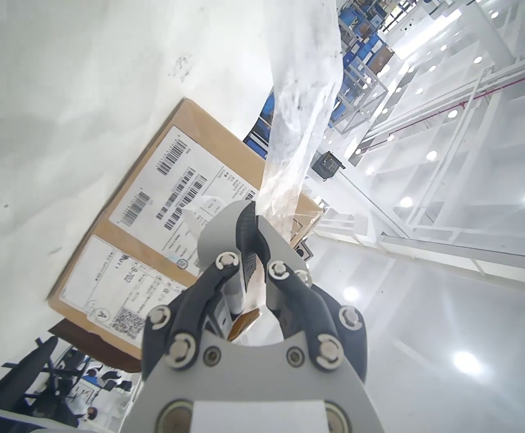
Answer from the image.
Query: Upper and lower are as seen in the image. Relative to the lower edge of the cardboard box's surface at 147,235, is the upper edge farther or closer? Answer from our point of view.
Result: Closer.
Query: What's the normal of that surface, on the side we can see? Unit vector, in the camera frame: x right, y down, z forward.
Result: x=0.14, y=0.14, z=-0.98
